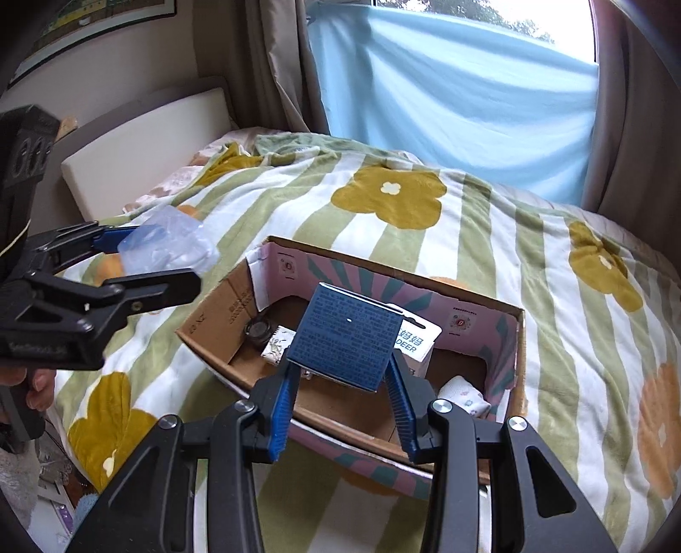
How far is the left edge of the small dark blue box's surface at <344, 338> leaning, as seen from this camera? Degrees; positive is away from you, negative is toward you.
3
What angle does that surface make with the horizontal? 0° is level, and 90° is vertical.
17°.
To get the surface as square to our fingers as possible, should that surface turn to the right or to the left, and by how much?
Turn it to the right by 5°.
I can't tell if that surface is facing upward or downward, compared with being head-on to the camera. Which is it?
Upward.
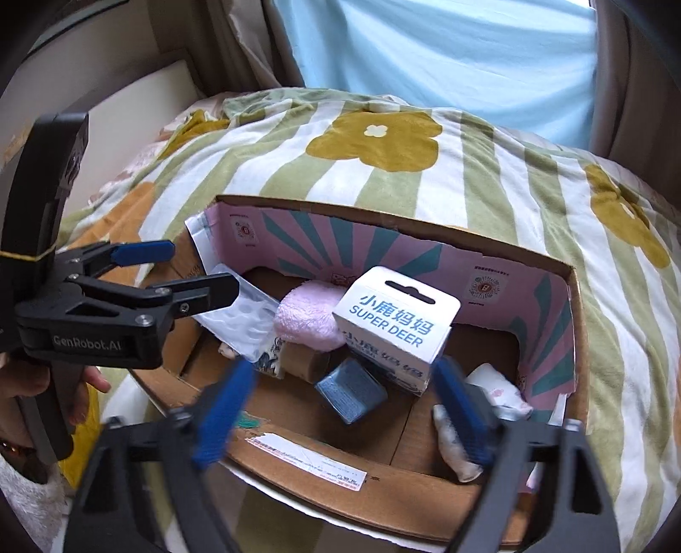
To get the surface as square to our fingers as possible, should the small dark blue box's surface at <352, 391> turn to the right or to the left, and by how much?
0°.
